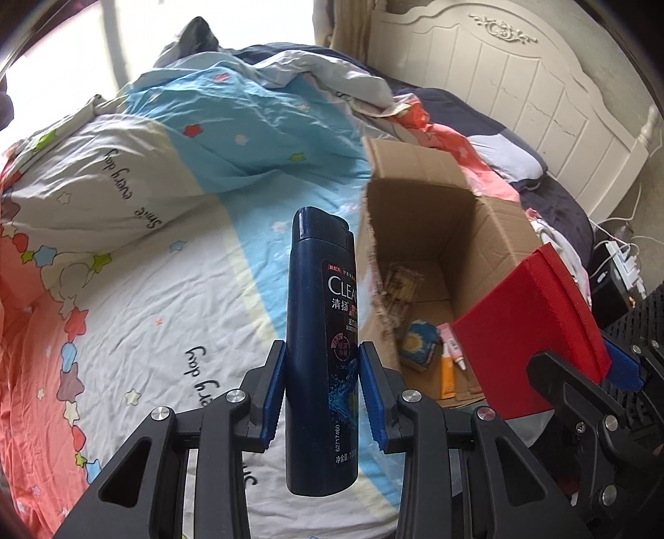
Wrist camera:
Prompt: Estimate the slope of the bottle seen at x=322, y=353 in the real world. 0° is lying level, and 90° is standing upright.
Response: 9 degrees.

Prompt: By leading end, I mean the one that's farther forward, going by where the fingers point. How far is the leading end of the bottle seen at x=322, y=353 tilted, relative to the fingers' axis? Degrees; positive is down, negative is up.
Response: -53

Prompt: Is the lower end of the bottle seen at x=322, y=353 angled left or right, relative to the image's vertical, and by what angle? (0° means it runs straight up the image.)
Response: Left by 2 degrees.

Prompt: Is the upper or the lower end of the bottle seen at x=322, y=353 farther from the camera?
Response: The upper end.

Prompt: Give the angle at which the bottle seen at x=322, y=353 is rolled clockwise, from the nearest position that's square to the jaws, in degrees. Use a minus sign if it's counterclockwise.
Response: 2

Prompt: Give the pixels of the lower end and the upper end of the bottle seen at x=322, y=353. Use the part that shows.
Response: x=318, y=496 and x=326, y=206

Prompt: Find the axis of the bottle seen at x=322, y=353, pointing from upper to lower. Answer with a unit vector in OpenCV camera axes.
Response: x=-0.01, y=0.91, z=-0.42

